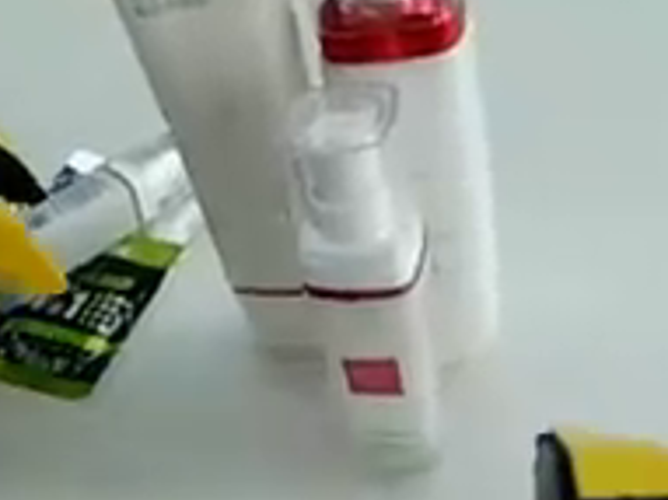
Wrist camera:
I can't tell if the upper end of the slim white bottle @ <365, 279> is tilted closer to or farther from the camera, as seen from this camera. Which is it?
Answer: closer to the camera
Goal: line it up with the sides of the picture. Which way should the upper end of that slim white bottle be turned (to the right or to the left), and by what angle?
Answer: turn it 11° to the right
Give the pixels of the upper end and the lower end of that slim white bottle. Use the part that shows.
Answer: <324, 88> and <398, 471>
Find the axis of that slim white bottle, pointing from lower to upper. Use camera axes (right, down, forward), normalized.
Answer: [-0.19, -0.83, -0.52]
